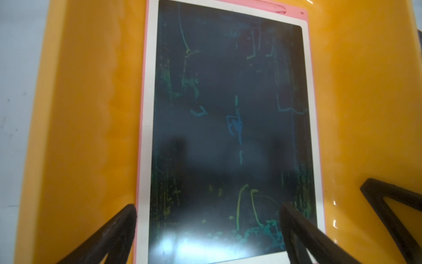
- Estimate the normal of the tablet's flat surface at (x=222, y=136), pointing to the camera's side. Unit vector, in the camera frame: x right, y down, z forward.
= (0.21, -0.07, -0.97)
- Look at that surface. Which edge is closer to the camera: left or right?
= left
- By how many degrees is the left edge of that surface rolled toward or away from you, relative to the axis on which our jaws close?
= toward by 12 degrees
